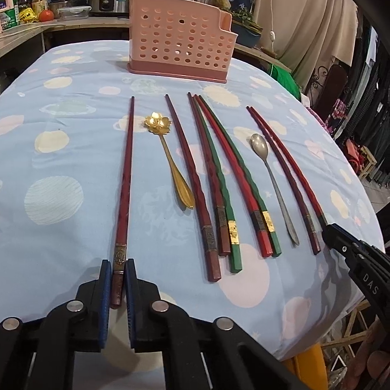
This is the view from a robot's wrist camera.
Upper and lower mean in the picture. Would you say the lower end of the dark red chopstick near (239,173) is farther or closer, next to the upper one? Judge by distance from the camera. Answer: Closer.
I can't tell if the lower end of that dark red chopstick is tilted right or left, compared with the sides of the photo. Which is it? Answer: Right.
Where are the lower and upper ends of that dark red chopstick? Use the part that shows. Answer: (268,256) and (195,95)
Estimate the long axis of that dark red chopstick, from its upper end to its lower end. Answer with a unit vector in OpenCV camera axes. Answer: x=0.21, y=0.80, z=-0.56
